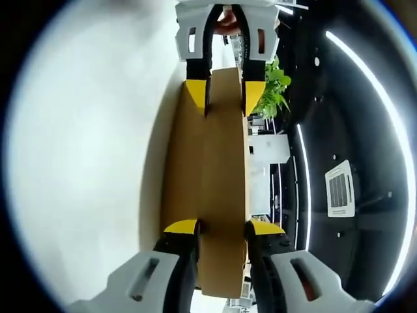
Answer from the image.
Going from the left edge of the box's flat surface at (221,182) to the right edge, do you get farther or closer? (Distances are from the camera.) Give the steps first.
Normal (right, down, forward): (-0.28, -0.40, -0.87)
Result: Closer.
